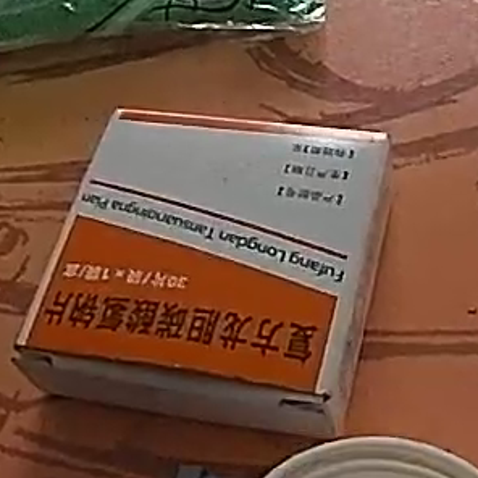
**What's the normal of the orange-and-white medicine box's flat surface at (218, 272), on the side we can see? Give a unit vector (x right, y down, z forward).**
[-0.15, -0.58, -0.80]

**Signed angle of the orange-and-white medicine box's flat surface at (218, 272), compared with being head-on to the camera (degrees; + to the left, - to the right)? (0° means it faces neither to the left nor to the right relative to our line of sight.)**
11

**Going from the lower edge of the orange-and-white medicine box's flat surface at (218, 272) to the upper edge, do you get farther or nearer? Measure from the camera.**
Farther.

